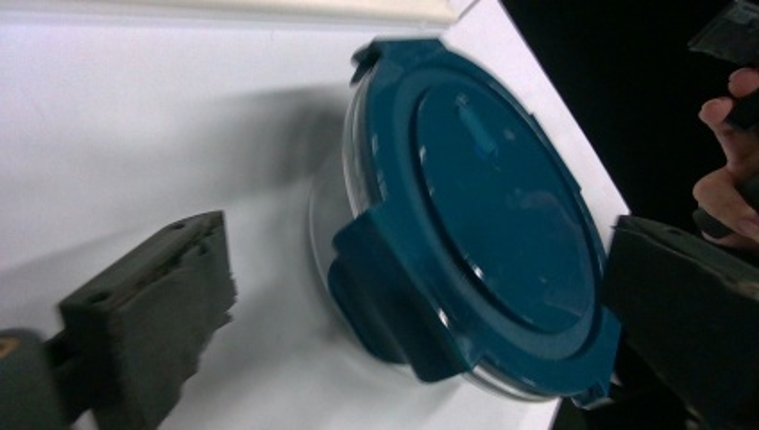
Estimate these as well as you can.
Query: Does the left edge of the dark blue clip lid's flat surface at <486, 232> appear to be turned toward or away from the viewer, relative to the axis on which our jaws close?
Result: Toward the viewer
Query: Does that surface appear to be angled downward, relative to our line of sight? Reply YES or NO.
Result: NO
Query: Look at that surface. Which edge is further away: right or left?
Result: The right edge
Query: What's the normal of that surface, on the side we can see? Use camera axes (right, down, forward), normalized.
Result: (0.60, -0.40, -0.70)
